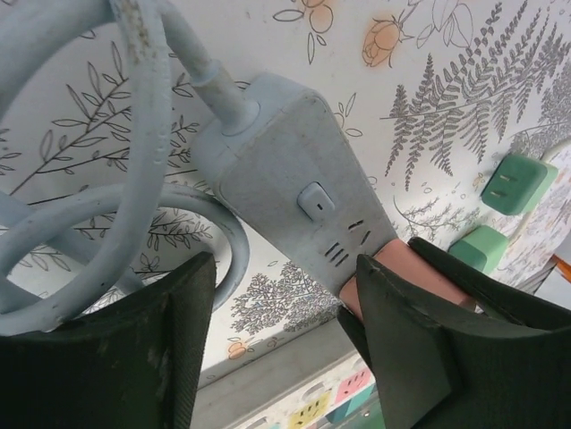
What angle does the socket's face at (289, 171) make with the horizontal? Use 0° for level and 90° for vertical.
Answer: 2 degrees
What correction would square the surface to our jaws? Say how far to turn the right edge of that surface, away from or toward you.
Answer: turn it toward me by 31 degrees
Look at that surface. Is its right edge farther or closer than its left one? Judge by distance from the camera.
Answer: farther
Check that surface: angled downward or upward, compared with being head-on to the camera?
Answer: down
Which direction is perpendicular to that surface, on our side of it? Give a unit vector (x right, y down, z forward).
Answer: x=0.51, y=0.54, z=-0.67
